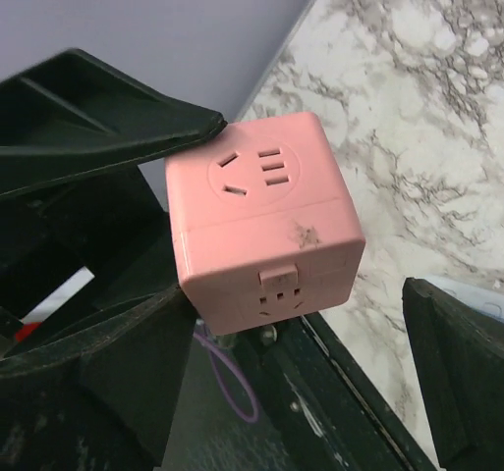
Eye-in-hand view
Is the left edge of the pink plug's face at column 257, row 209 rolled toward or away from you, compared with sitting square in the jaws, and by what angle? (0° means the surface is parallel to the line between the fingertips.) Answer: toward by 3 deg
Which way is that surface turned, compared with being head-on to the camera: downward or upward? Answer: up
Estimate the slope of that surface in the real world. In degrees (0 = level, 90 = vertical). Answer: 42 deg
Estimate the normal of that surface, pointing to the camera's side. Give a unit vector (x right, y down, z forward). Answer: (-0.12, -0.47, -0.87)
